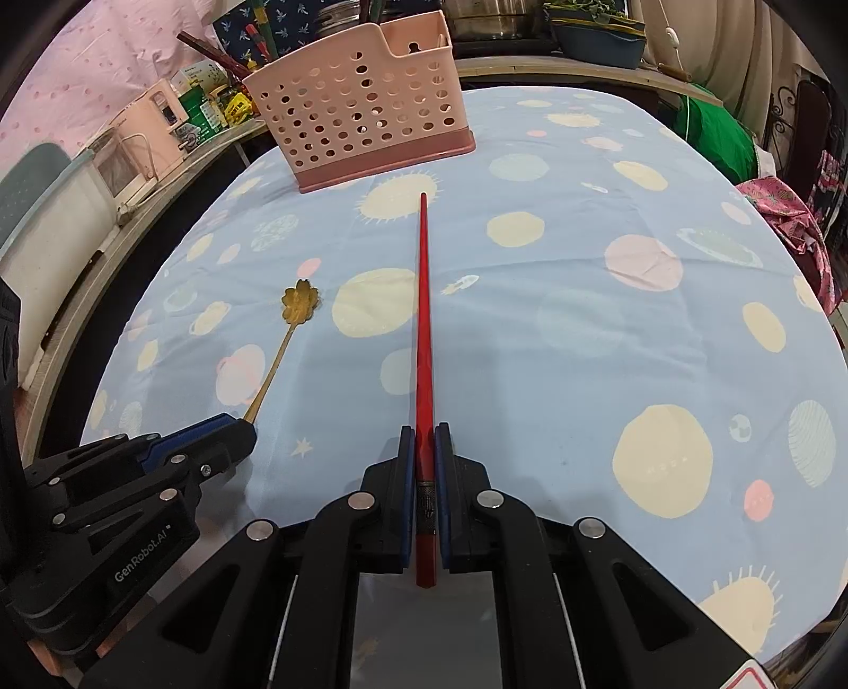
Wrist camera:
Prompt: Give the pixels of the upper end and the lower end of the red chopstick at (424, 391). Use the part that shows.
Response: (423, 193) and (425, 587)

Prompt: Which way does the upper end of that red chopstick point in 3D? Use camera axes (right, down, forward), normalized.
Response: x=0.00, y=-0.80, z=0.60

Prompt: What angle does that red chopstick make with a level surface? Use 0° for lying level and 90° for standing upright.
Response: 2°.

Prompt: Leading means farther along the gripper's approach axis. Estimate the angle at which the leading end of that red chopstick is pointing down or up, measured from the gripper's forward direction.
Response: 40° up.

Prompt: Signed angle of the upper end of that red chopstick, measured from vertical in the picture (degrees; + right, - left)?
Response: 0

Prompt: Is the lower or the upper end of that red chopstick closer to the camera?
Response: The lower end.

